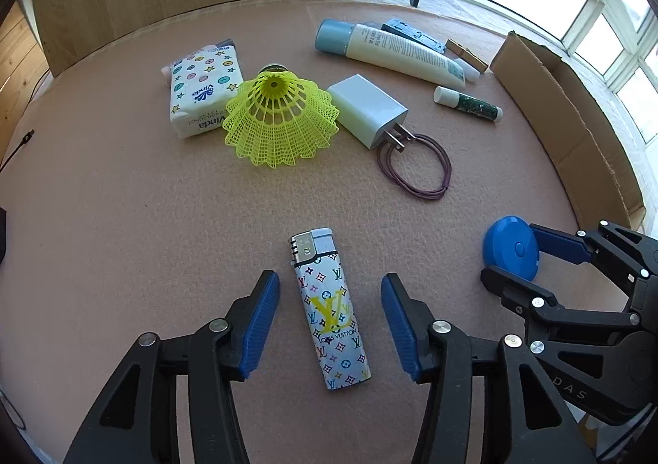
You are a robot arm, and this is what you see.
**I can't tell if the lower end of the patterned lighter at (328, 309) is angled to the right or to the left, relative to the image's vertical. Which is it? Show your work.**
Ends: lower (349, 386); upper (308, 231)
Result: right

